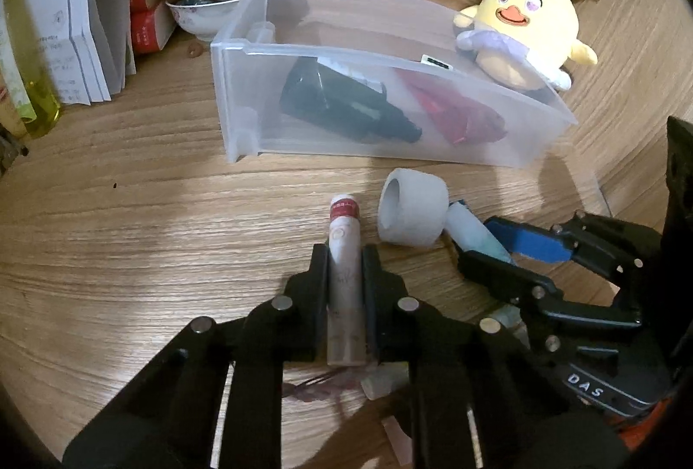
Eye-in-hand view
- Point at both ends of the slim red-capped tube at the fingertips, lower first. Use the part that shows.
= (x=345, y=365) and (x=344, y=194)
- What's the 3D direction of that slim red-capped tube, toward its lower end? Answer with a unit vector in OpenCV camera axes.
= [0.01, 0.82, -0.58]
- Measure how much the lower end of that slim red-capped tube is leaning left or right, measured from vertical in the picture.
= 0°
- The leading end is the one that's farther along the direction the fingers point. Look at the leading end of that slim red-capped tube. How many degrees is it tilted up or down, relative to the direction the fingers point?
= Up by 29°
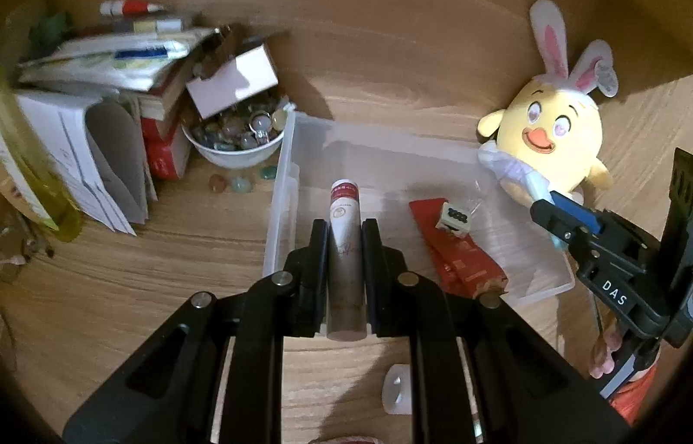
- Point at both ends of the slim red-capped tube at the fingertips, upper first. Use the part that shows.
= (x=346, y=179) and (x=346, y=341)
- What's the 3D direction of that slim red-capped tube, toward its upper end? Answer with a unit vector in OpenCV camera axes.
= [0.00, -0.76, 0.65]
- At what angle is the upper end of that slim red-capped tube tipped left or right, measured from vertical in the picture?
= 0°
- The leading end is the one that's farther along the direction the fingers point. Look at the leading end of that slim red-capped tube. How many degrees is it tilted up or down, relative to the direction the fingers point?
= Up by 21°
